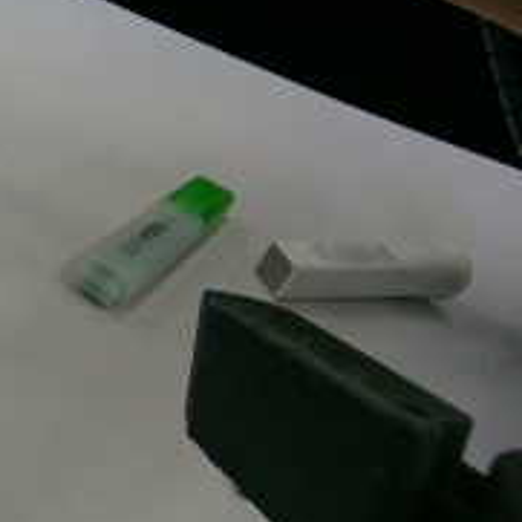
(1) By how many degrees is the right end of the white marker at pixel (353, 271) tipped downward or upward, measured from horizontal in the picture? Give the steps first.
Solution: Ends: right (471, 271); left (255, 270)
Result: 0 deg
